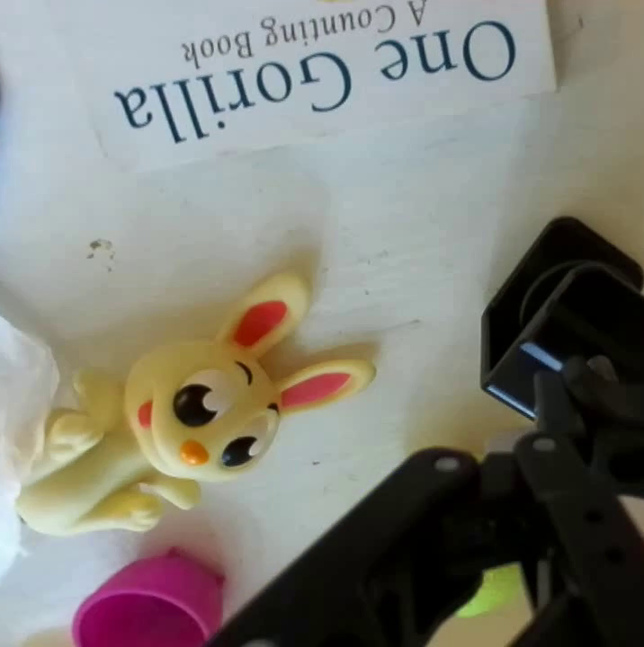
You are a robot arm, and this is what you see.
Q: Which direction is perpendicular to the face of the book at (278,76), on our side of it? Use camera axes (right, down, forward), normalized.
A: x=-0.25, y=0.35, z=-0.90
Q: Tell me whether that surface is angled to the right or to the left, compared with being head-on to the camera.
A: To the left
